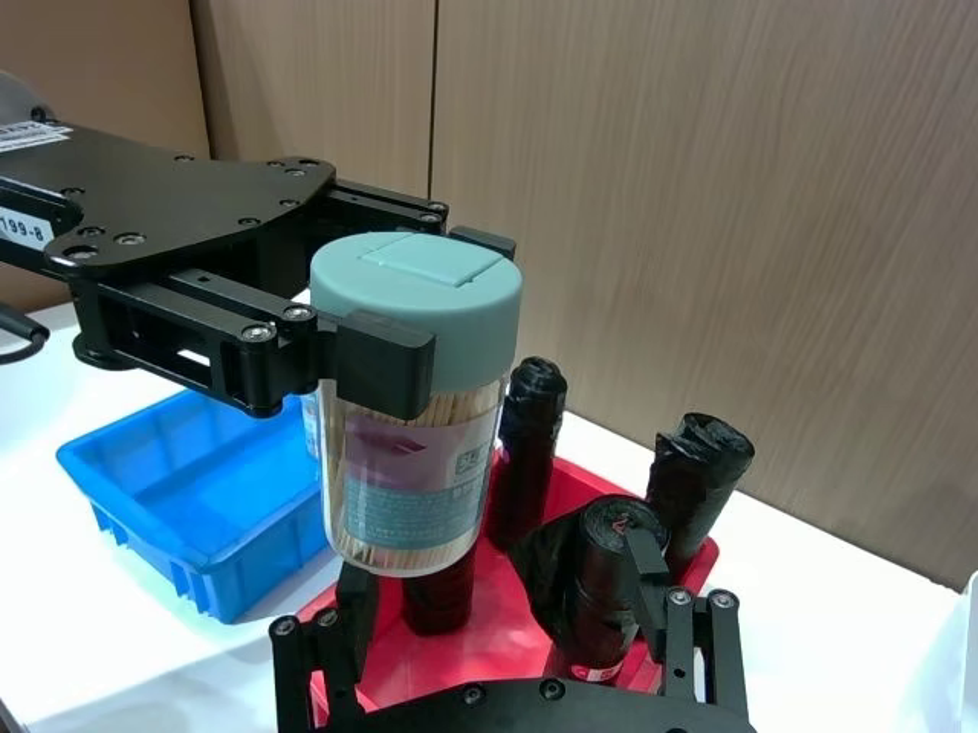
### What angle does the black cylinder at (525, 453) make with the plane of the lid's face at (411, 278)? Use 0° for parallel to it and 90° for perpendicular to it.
86 deg.

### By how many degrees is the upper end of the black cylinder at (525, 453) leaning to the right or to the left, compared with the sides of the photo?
11 deg to the right.

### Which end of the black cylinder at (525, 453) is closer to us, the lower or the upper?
The upper end.

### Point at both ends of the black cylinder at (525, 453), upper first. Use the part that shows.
(543, 358) and (506, 551)

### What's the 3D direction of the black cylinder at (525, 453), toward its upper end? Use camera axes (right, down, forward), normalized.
(0.12, -0.86, -0.50)

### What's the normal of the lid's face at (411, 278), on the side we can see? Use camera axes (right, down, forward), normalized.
(0.11, -0.83, -0.55)

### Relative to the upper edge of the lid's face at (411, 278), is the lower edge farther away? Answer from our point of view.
No.

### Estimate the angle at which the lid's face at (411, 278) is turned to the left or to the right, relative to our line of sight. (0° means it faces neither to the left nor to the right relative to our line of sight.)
6 deg to the right.

